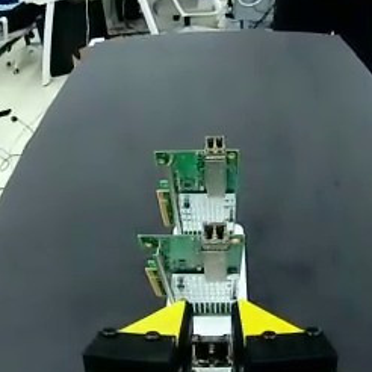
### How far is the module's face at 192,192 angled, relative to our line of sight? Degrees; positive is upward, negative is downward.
-45

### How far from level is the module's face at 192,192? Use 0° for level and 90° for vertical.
85°

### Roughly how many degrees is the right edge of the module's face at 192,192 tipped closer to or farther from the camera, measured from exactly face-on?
8° closer

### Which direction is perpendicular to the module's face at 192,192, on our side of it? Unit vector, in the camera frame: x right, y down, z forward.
[-0.12, 0.68, -0.72]

